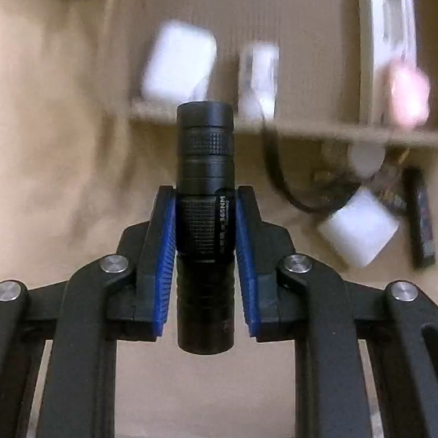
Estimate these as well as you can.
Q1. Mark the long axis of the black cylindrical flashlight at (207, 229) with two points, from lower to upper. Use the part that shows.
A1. (206, 355) and (208, 100)

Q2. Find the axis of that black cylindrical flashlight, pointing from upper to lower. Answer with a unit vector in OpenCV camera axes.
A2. (-0.01, 1.00, 0.07)

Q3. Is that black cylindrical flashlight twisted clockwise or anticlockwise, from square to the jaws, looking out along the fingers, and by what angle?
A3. 0°

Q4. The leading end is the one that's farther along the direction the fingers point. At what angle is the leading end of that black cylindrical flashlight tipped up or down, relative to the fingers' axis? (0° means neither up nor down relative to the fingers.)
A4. 60° up

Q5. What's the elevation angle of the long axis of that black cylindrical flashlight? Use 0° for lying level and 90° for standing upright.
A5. 8°

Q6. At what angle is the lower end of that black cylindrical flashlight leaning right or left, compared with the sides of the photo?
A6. 1° left

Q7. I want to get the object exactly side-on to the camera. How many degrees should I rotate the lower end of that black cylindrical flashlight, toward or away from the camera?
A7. Turn it 7° toward the camera

